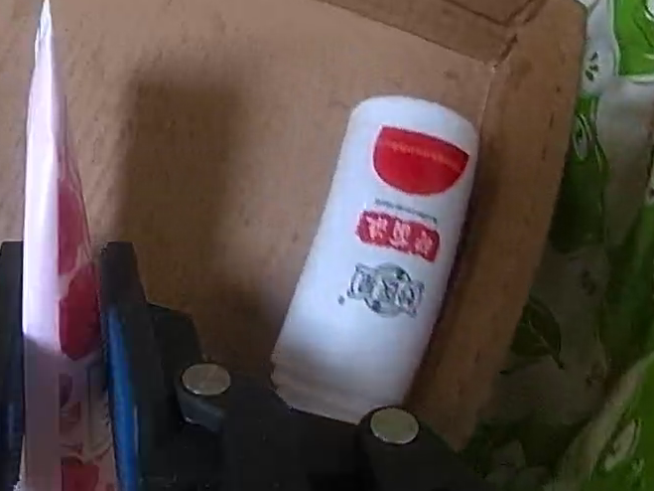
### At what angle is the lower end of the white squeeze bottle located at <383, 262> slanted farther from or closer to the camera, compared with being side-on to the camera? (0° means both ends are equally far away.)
5 deg closer.

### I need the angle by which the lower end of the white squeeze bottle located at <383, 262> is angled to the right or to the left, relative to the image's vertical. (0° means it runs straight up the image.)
16 deg left.

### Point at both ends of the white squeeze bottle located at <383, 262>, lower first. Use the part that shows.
<328, 419> and <421, 100>

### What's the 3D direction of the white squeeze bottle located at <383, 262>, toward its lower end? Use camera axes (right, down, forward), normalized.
[-0.28, 0.96, -0.09]

